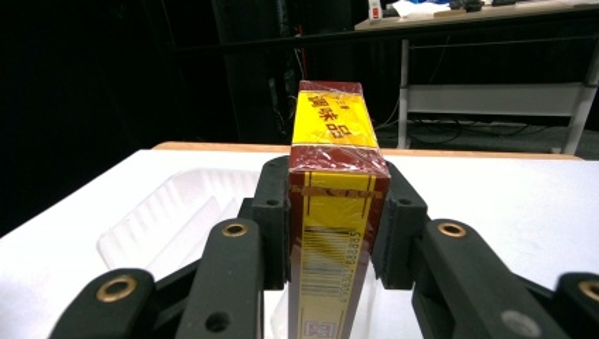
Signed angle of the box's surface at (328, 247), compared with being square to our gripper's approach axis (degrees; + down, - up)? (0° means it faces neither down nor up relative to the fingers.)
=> 13
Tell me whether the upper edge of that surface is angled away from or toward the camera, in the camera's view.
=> toward the camera
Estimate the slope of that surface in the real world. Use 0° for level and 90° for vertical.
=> 88°
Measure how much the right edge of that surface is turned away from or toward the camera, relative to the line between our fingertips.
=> 2° toward the camera
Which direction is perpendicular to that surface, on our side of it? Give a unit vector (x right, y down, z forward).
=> [-0.03, 0.52, -0.85]
